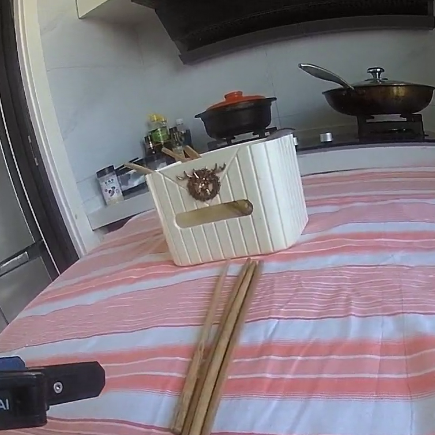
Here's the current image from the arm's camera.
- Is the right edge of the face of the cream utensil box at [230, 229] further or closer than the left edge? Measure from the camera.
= closer
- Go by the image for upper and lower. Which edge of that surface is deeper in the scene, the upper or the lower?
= lower
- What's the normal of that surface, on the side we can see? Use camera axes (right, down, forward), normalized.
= (-0.37, 0.31, -0.87)
